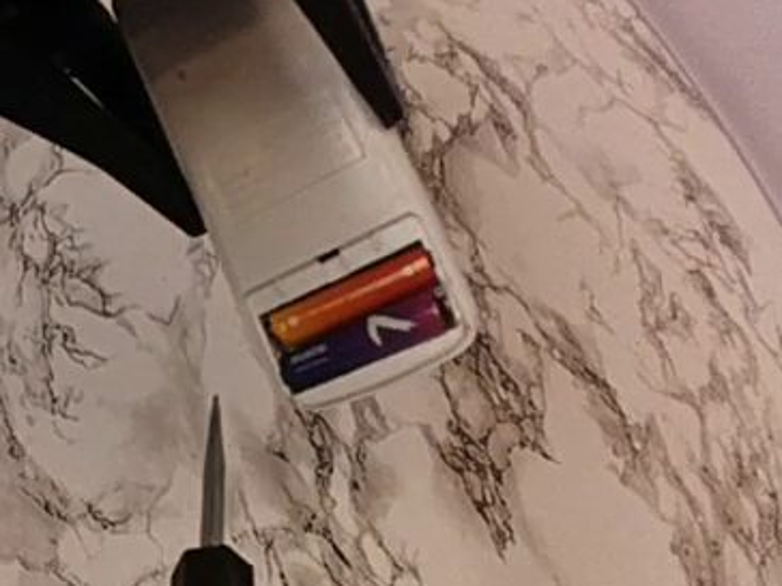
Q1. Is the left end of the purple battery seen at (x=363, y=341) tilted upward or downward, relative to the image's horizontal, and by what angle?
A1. 24° downward

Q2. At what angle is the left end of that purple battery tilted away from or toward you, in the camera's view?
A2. 15° away from me

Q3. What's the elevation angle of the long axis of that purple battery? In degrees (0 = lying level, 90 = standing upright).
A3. 38°

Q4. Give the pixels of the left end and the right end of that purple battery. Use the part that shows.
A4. (x=282, y=378) and (x=444, y=304)

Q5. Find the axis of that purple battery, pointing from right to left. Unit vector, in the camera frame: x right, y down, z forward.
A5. x=-0.89, y=0.42, z=0.19

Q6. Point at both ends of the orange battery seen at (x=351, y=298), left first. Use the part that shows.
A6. (x=270, y=334) and (x=432, y=261)

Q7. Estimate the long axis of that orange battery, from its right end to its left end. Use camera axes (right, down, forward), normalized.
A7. x=-0.90, y=0.40, z=0.19

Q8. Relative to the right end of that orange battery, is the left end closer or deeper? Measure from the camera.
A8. deeper

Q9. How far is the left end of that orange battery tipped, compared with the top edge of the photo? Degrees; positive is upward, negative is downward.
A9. -24

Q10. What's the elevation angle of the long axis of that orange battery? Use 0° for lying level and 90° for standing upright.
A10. 37°

